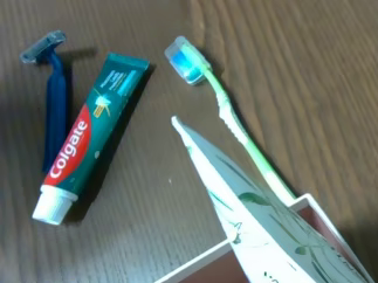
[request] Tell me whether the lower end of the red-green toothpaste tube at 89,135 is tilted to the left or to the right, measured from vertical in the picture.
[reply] Left.
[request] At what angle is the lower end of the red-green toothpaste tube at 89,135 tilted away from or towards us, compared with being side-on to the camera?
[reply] Towards by 22°.
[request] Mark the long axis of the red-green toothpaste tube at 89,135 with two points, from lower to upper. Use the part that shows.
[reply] 46,222 and 130,52
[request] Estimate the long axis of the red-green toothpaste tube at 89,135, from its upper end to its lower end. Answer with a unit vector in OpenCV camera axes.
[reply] [-0.32, 0.85, -0.43]
